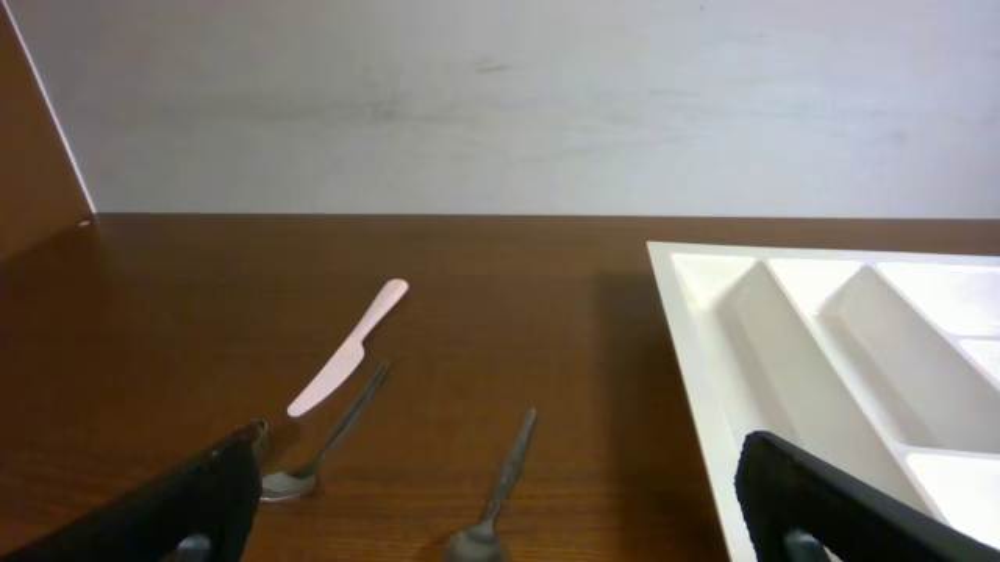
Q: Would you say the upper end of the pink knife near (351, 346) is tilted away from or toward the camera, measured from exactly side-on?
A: Away from the camera
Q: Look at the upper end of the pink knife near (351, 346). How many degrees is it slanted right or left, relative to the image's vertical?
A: 36 deg right
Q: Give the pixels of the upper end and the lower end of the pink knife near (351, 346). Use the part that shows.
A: (401, 278) and (298, 420)
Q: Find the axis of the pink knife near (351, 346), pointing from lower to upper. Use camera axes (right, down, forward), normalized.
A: x=0.22, y=-0.53, z=0.82
